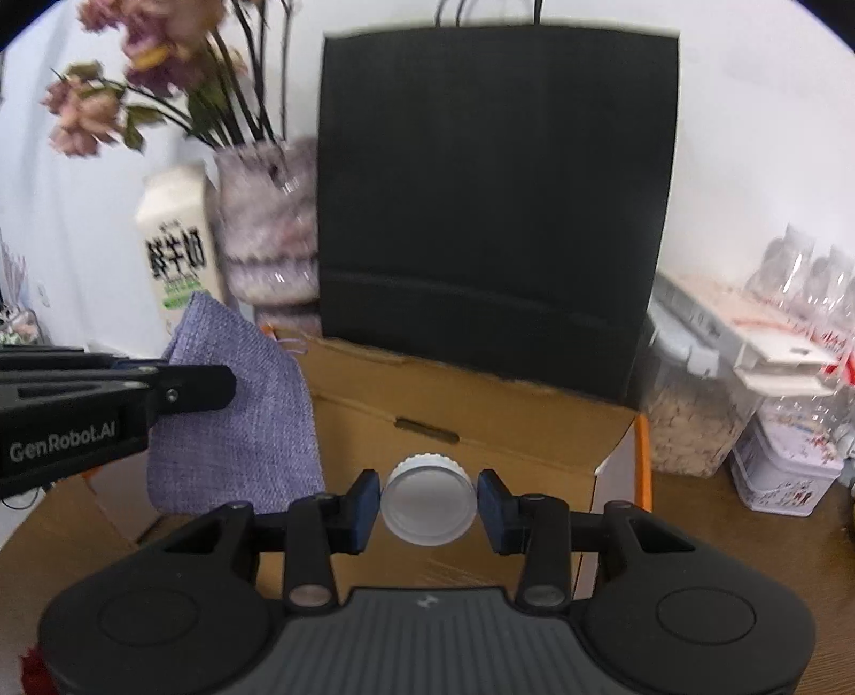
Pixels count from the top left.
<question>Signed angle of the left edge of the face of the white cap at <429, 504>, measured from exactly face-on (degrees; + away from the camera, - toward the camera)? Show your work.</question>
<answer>Normal (right, down, forward): (-0.04, -0.10, -0.99)
Result: 2</answer>
